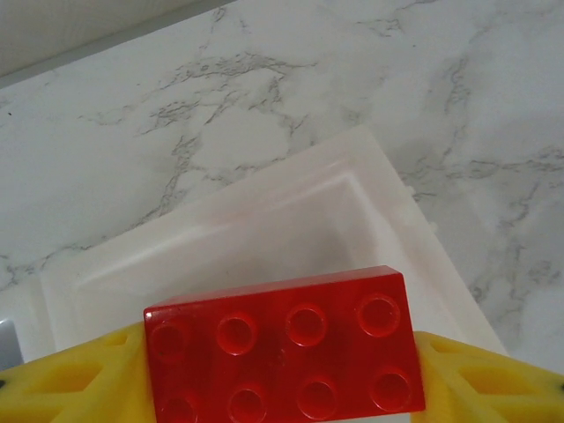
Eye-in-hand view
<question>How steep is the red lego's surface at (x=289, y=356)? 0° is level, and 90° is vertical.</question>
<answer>12°</answer>
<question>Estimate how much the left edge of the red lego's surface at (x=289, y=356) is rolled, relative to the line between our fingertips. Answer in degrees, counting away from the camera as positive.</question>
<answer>2</answer>
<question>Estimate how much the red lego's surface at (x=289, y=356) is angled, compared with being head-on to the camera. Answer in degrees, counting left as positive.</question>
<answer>2</answer>
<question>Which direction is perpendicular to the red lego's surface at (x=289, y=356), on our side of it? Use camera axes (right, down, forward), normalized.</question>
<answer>[-0.05, -0.09, -1.00]</answer>
